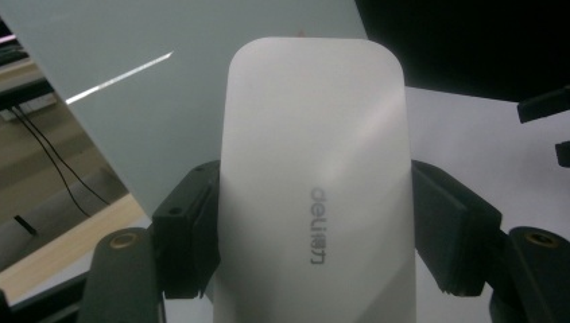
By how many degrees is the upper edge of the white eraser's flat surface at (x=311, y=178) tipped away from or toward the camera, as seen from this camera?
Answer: Away by 7 degrees
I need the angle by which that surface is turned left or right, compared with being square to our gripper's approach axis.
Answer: Right by 2 degrees
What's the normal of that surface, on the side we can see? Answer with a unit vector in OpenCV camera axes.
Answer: x=0.03, y=-0.17, z=-0.98
